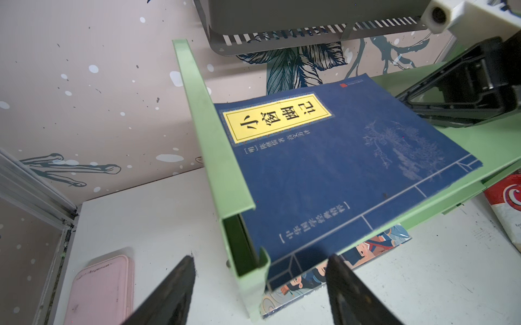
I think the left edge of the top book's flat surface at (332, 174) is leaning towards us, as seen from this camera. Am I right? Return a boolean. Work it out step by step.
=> Normal (right, down, forward): x=0.08, y=-0.58, z=-0.81
Result: True
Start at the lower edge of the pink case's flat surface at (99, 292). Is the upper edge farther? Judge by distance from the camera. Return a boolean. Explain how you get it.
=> Normal (right, down, forward): x=0.04, y=-0.66, z=-0.75
Result: True
